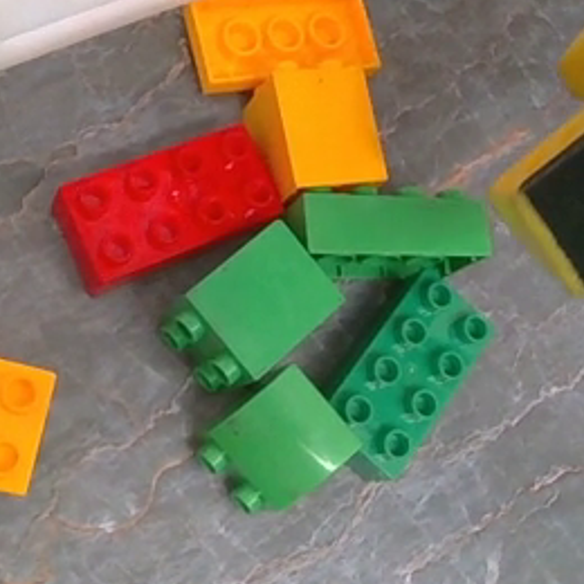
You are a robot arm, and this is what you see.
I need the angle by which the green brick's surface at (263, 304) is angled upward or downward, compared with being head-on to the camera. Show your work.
Normal (right, down, forward): (0.37, -0.22, -0.90)
Result: Upward by 13 degrees

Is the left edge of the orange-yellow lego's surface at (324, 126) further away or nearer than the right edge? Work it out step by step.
Normal (right, down, forward): (0.34, -0.22, -0.91)
Result: Nearer

